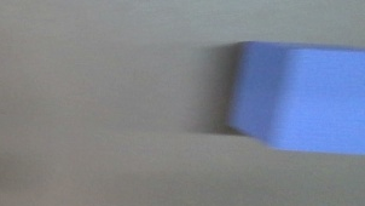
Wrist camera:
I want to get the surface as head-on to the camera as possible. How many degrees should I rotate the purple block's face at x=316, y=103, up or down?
Turn it 17 degrees up

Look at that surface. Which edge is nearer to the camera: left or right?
Left

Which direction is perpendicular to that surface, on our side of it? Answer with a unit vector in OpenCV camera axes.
[0.31, 0.25, -0.92]

